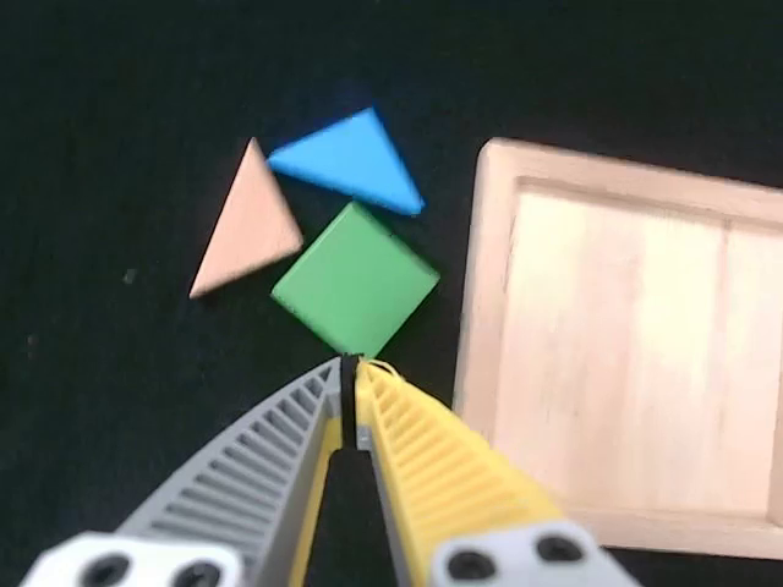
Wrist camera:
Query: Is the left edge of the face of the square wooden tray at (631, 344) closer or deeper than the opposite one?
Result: closer
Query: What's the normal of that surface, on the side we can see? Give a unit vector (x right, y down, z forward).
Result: [0.14, -0.02, -0.99]
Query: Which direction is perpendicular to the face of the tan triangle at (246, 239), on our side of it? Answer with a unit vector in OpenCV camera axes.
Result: [0.18, 0.04, -0.98]
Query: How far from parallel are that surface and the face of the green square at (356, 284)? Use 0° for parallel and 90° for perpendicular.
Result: 3 degrees
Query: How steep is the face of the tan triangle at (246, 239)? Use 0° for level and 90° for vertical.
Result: 5 degrees
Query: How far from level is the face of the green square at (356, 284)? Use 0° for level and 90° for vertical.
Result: 2 degrees
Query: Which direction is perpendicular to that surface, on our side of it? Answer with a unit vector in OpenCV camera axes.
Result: [0.16, -0.01, -0.99]
